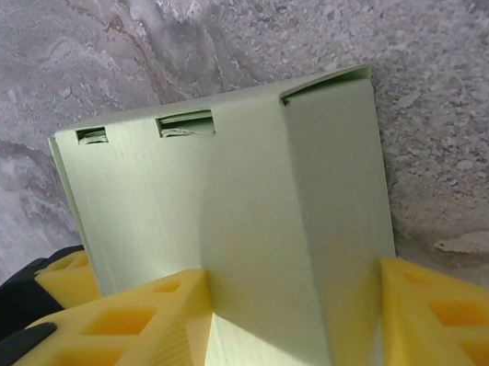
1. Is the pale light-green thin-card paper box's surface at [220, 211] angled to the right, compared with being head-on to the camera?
no
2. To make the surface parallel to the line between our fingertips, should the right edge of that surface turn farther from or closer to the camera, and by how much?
turn it 34 deg farther from the camera
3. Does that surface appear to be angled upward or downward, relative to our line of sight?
downward
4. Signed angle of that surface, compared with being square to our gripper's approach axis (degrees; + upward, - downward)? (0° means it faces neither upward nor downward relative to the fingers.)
8
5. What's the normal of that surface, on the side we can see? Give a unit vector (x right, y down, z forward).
[-0.64, 0.34, -0.69]
